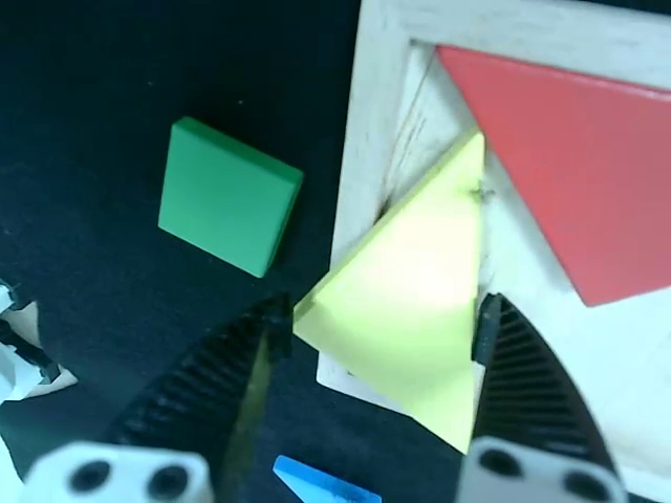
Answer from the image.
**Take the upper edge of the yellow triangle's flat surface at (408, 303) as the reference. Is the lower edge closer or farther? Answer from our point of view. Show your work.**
Normal (right, down, forward): [-0.23, 0.53, -0.82]
Result: farther

